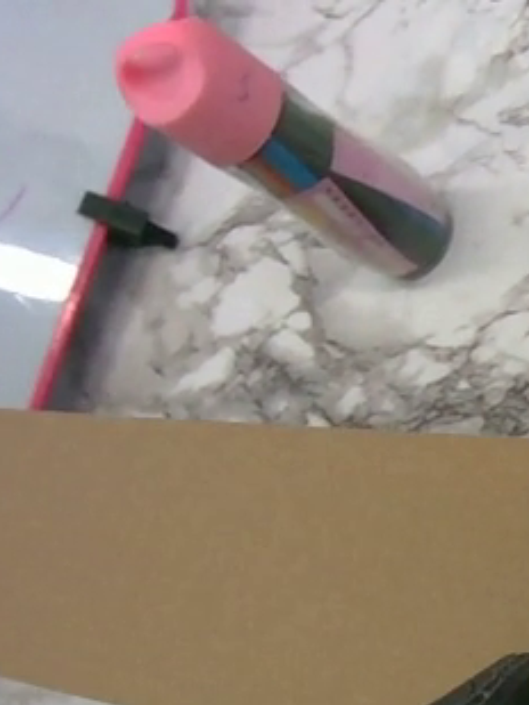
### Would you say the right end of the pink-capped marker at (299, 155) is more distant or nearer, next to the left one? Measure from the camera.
more distant

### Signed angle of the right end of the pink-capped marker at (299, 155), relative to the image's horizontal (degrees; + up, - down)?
-34

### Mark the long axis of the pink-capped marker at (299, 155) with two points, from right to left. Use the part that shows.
(444, 253) and (125, 39)

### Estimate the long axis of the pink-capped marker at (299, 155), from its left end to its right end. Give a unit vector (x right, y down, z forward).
(0.76, 0.35, 0.55)

